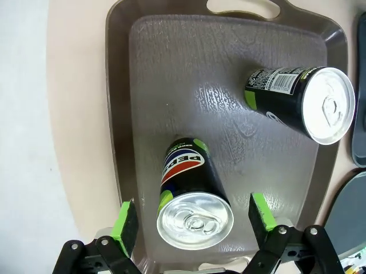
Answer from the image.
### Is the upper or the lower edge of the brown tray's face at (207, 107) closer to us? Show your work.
Normal (right, down, forward): (0.04, 0.30, -0.95)
Result: The upper edge.

